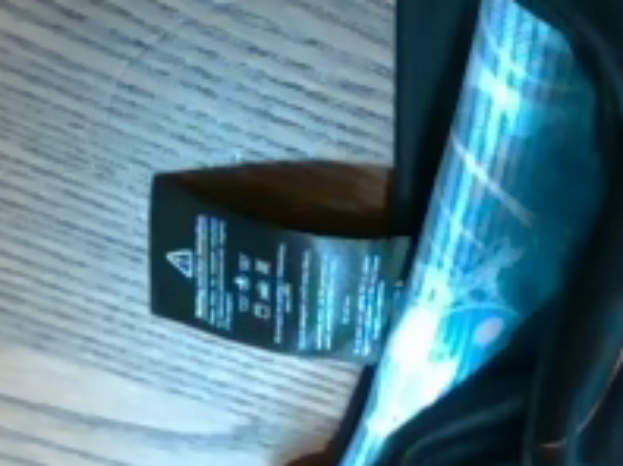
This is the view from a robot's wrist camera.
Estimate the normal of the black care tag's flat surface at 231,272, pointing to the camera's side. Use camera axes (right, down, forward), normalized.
x=-0.37, y=0.50, z=-0.78
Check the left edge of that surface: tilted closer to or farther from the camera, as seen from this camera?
Farther
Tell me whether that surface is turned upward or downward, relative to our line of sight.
Down
